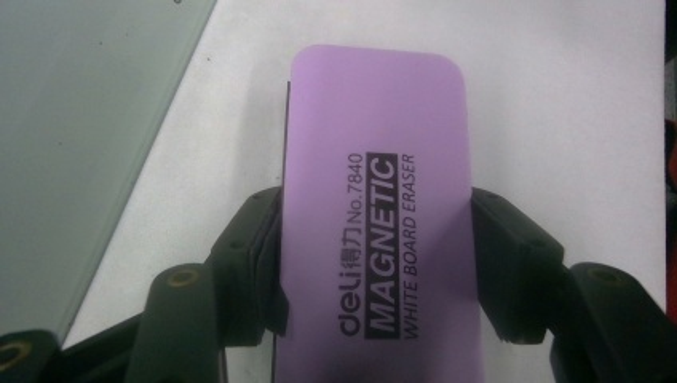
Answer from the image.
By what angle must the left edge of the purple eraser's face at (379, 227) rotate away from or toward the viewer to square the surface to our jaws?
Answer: Turn it 7° away from the viewer
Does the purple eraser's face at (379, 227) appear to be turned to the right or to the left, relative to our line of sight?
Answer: To the right
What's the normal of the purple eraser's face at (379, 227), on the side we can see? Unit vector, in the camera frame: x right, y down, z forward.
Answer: [0.11, -0.20, -0.97]
